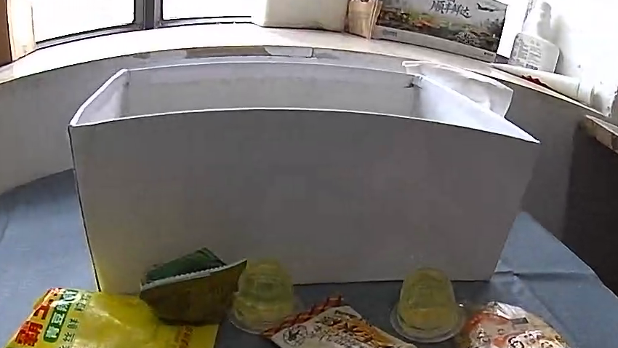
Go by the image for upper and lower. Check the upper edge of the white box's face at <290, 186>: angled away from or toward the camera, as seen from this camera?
toward
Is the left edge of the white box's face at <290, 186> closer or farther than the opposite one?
closer
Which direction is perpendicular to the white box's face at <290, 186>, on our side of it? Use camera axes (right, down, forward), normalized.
x=0.21, y=0.38, z=-0.90
